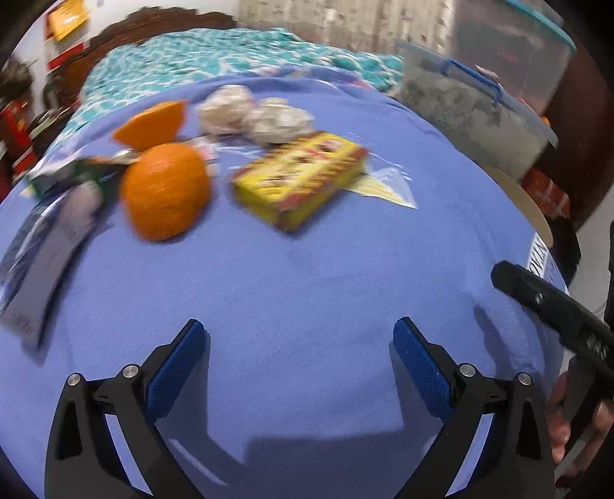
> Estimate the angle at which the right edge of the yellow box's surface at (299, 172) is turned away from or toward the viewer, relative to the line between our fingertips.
5 degrees away
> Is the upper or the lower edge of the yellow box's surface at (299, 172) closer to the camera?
lower
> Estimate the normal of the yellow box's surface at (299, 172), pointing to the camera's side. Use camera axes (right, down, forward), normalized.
(0.12, -0.60, -0.79)
